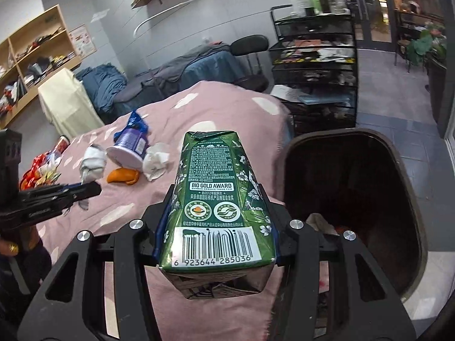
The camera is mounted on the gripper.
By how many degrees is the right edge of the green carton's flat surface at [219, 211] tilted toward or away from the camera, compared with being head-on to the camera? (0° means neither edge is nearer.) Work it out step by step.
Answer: Normal (right, down, forward): (0.02, -0.75, -0.66)
Result: 0 degrees
